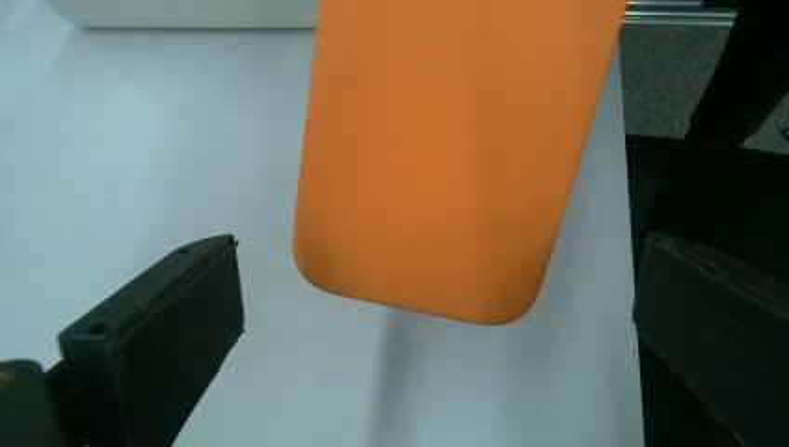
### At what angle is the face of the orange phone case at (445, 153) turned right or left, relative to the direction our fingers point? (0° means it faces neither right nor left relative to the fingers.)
left by 5 degrees

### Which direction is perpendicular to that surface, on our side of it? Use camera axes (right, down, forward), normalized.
(-0.09, 0.26, -0.96)

